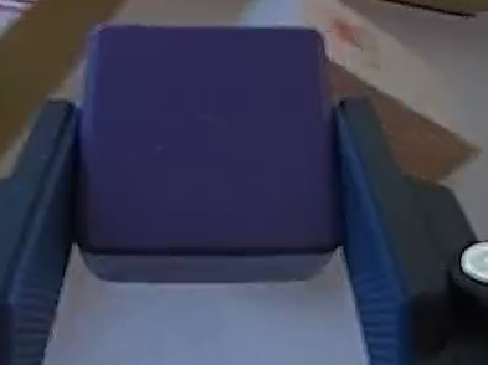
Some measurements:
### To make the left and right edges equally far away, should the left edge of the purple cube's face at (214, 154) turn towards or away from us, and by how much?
Turn it away from us by 1 degree.

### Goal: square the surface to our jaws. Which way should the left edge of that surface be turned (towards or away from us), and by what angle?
0 degrees.

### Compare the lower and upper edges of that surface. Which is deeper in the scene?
Upper.

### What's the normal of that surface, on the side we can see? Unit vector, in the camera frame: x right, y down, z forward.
[0.05, -0.34, -0.94]

